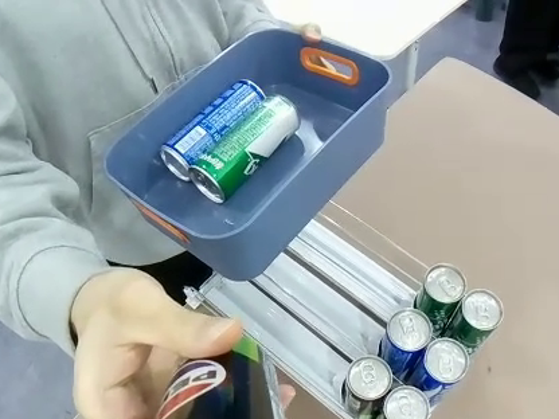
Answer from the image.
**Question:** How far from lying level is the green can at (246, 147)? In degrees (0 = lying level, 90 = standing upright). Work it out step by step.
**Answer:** Ends: lower (202, 192); upper (291, 103)
Axis, upper to lower (right, down, forward): [-0.61, 0.69, -0.38]
Up: [-0.09, -0.57, -0.82]
Result: 2 degrees

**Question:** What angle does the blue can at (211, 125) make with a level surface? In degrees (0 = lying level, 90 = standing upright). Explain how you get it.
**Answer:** Ends: left (166, 166); right (258, 85)
Axis, right to left (right, down, forward): [-0.63, 0.67, -0.40]
Up: [-0.09, -0.57, -0.82]
Result: 0 degrees

